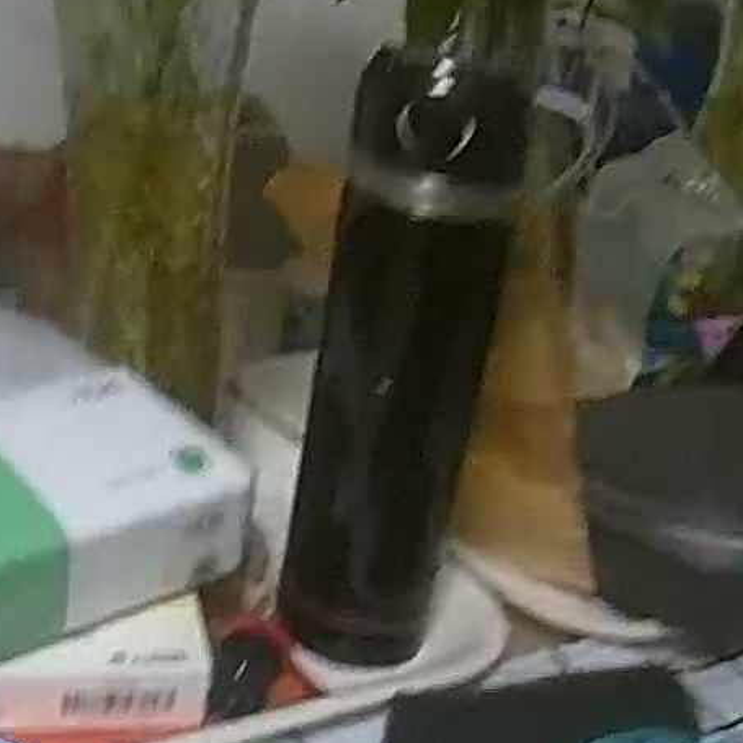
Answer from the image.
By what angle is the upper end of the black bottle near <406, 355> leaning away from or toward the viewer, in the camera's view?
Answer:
21° toward
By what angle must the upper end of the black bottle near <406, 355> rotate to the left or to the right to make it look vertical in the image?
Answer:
turn it 10° left
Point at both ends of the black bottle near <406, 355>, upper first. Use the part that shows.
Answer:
<453, 50> and <346, 662>
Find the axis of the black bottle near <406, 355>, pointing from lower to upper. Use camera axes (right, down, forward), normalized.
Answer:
[0.17, -0.92, -0.35]
